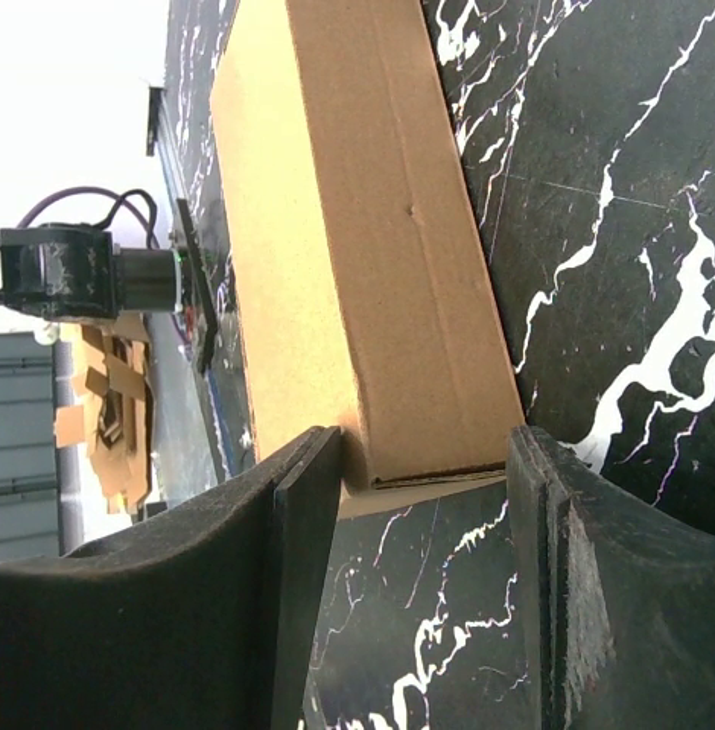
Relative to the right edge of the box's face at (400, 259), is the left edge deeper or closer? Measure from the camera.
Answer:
Closer.
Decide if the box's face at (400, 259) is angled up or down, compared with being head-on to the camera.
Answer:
Up.
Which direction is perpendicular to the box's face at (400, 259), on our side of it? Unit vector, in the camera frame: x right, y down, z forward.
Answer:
(0.36, -0.33, -0.87)
